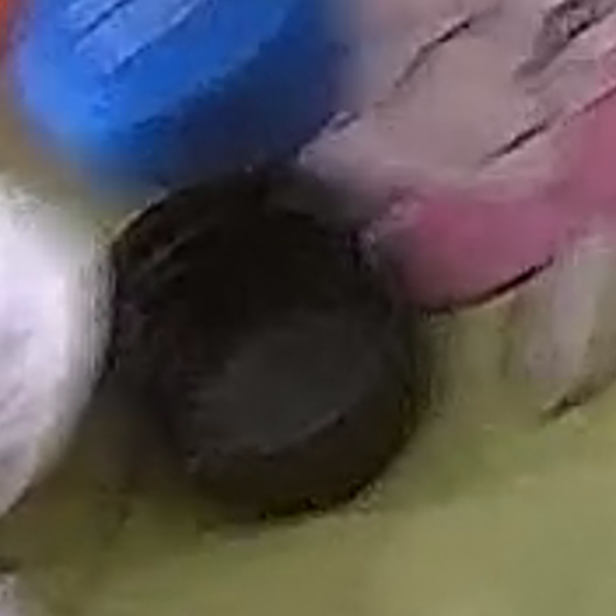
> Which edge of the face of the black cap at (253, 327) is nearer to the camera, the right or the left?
Right
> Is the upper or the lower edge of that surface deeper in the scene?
Upper
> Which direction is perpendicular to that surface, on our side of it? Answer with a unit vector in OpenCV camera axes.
(-0.35, -0.47, -0.81)
